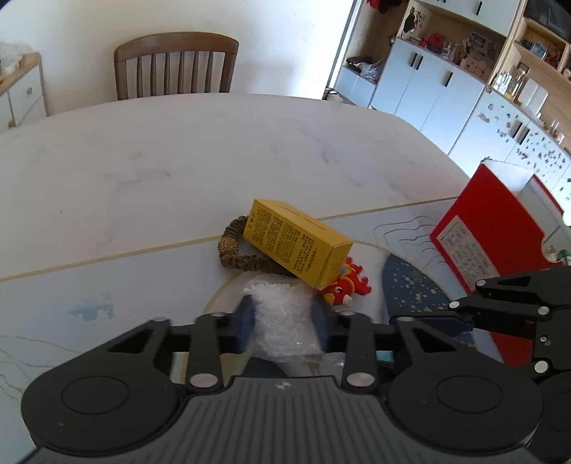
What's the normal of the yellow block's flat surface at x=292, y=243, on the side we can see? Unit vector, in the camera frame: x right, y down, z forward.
x=-0.57, y=-0.01, z=-0.82
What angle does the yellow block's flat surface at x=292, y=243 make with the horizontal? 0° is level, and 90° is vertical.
62°
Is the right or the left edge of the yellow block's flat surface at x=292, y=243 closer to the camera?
The right edge
